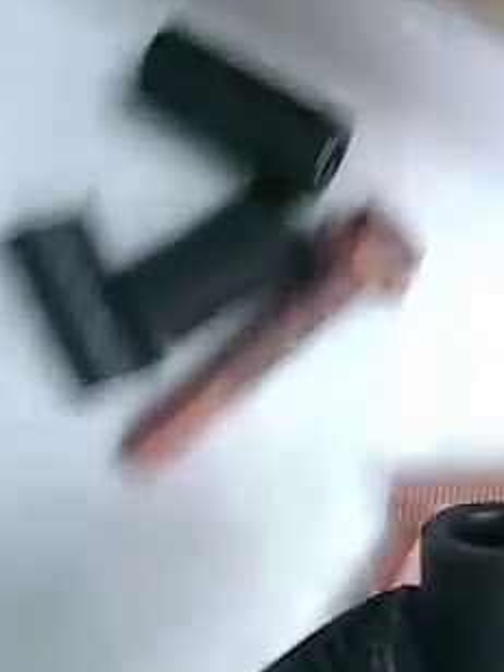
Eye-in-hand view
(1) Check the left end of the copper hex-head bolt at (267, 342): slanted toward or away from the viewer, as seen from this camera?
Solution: away
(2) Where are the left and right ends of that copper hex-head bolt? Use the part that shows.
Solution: (130, 463) and (399, 226)
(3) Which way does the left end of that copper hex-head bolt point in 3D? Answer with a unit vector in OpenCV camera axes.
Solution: [-0.69, 0.63, 0.36]
